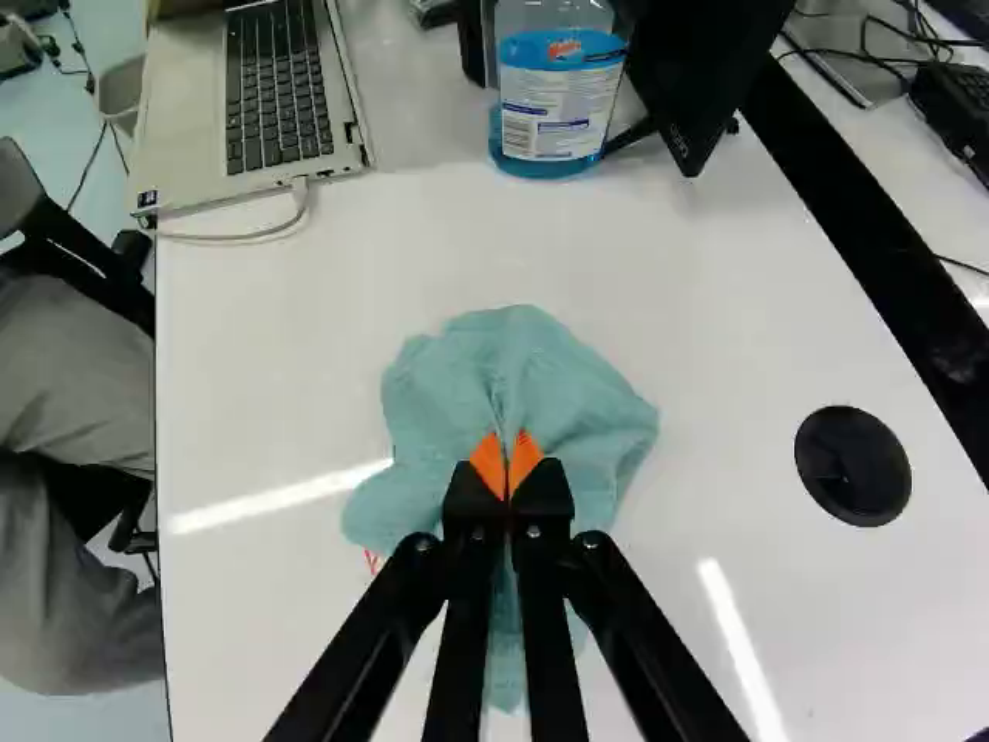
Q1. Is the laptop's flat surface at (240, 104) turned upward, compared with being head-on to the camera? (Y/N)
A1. Y

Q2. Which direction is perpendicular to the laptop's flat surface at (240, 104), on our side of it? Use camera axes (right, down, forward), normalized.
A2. (-0.01, -0.33, -0.94)

